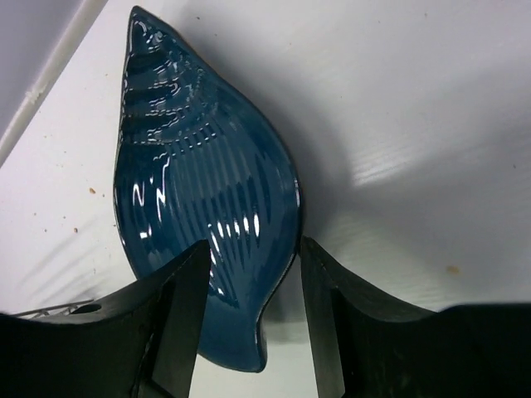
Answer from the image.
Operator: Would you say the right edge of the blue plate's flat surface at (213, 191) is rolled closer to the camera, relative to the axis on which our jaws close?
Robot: yes
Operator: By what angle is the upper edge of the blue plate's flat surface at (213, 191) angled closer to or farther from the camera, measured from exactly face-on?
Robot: closer by 7 degrees
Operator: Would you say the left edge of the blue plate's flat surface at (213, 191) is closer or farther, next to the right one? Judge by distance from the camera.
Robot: farther
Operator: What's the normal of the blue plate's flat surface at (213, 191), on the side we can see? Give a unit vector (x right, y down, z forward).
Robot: [-0.53, 0.10, -0.84]
